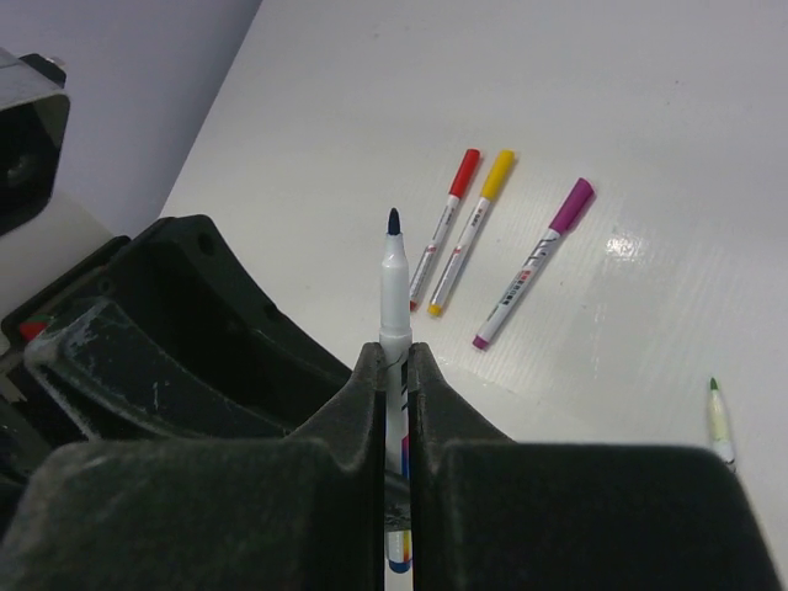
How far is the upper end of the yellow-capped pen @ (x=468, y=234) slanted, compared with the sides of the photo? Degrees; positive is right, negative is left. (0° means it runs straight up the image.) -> 26
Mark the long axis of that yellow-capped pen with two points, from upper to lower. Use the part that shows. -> (x=509, y=150) and (x=430, y=314)
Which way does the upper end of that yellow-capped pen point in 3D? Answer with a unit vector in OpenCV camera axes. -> x=0.43, y=-0.90, z=0.02
